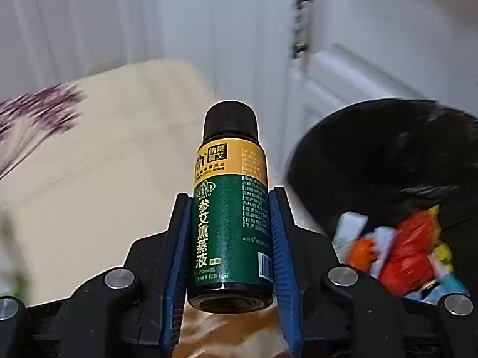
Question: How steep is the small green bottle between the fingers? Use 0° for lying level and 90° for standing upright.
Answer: 2°

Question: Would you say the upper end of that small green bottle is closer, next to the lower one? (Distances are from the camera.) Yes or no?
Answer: no

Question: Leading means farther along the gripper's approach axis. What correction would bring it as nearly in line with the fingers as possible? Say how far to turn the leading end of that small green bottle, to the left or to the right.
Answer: 0°

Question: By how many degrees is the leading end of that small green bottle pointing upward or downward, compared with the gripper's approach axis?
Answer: 26° up

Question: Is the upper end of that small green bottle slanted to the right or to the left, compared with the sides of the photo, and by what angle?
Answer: 1° left

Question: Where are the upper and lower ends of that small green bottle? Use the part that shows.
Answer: (231, 101) and (233, 312)

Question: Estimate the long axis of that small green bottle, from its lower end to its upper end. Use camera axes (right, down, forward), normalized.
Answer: (-0.02, -0.78, 0.62)

